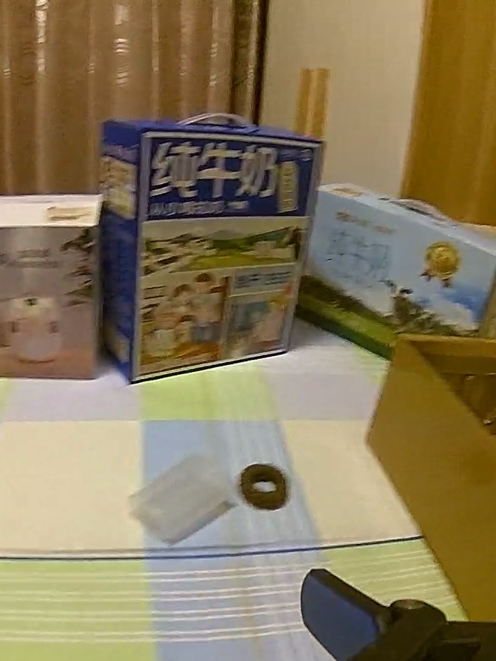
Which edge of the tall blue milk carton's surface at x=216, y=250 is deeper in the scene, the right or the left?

The right edge.

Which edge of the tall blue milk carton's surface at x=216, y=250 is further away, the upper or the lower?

The lower edge.

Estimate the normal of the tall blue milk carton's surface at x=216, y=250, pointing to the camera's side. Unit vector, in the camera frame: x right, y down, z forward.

(0.56, 0.43, -0.71)

